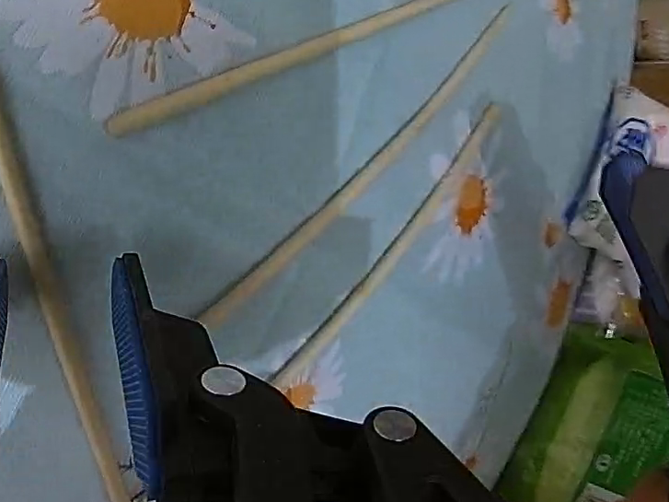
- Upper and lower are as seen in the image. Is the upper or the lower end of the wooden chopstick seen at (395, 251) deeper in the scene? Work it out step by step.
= Ends: lower (277, 384); upper (495, 105)
Axis, upper to lower (right, down, forward): x=-0.62, y=0.68, z=-0.38
Result: Upper.
